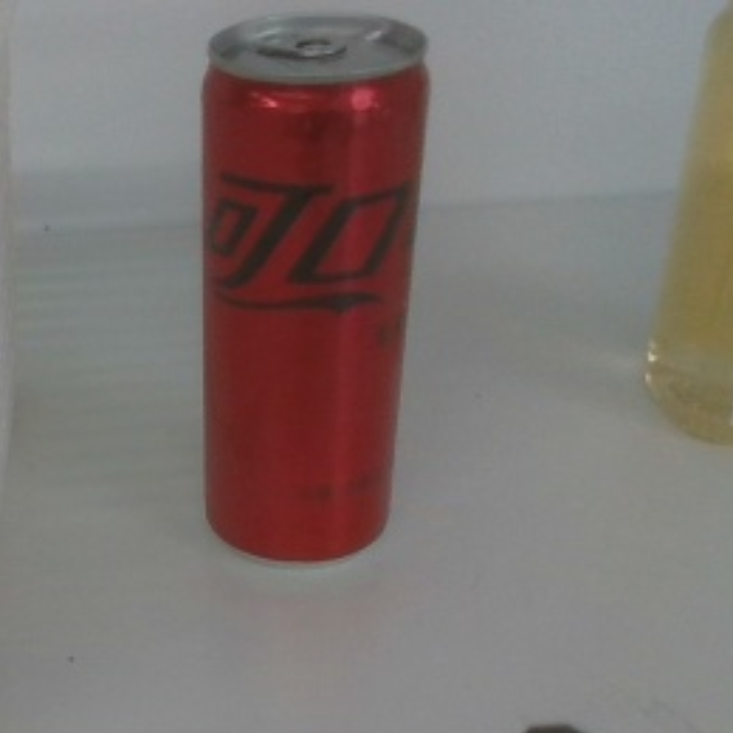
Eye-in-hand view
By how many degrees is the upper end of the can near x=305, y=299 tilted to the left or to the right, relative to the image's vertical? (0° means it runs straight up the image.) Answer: 3 degrees right
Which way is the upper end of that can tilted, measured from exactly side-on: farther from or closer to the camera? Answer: closer
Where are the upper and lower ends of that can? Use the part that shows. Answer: x=320, y=15 and x=292, y=562
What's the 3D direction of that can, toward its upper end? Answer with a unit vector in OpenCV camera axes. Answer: x=0.06, y=-0.83, z=-0.56
